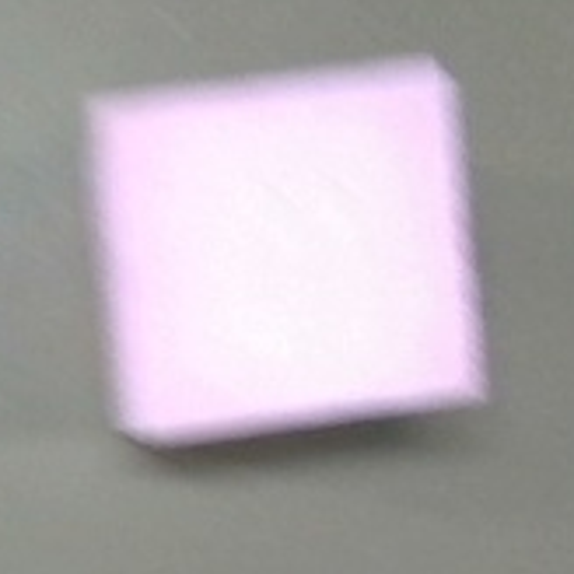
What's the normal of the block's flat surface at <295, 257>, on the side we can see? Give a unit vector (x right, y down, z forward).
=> x=0.16, y=-0.07, z=-0.98
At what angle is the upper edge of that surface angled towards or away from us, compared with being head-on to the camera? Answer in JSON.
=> {"direction": "away", "degrees": 6}
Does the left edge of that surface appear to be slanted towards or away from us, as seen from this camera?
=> Towards.
